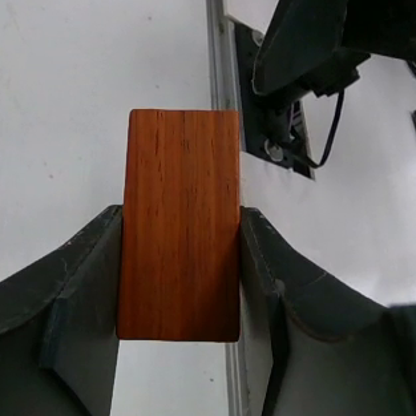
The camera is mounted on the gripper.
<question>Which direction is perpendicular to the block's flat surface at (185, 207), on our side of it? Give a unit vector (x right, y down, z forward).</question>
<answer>x=-0.03, y=-0.25, z=-0.97</answer>
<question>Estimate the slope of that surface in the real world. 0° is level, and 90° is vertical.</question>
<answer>43°.</answer>
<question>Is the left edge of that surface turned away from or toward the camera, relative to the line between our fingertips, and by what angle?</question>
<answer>Away by 2°.</answer>
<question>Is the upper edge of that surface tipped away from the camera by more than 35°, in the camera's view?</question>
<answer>No.</answer>
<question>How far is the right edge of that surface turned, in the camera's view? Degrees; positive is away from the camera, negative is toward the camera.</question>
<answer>-4</answer>
